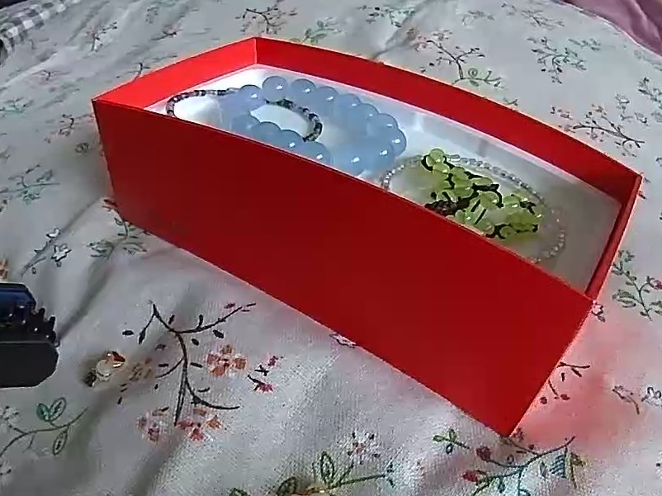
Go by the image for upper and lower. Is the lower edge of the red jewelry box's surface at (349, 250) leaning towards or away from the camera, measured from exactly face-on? away
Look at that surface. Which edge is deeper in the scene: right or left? left
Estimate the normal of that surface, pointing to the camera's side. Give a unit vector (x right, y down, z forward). [-0.58, 0.45, -0.68]
